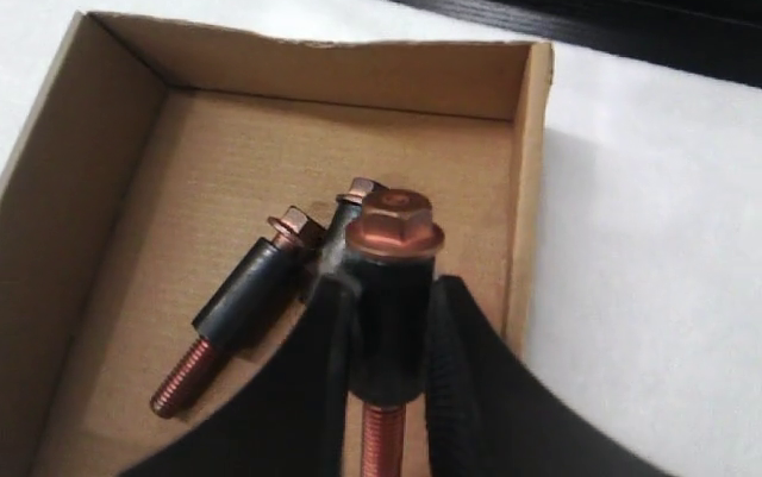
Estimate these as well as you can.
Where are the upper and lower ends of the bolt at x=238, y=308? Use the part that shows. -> x=306, y=214 and x=159, y=416
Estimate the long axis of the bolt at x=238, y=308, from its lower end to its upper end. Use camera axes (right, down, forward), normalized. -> (0.57, -0.82, 0.06)
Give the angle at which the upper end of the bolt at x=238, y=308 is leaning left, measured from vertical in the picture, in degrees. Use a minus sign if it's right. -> -36
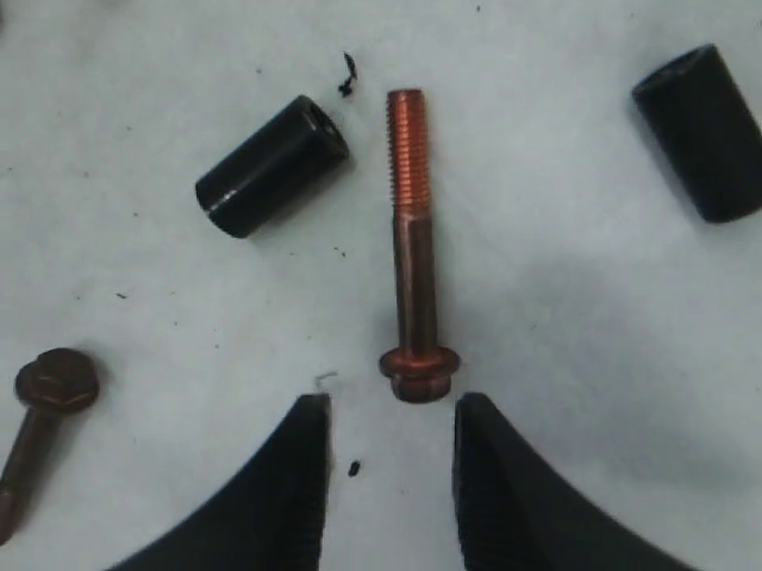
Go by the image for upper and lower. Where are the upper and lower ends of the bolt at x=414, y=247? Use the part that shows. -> x=406, y=89 and x=423, y=402
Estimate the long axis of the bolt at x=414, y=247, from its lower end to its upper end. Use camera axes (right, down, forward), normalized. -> (-0.06, -0.97, -0.23)
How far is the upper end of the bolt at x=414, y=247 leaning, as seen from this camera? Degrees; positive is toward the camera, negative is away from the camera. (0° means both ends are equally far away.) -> 10
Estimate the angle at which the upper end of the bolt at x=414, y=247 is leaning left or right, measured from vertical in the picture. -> left by 3 degrees
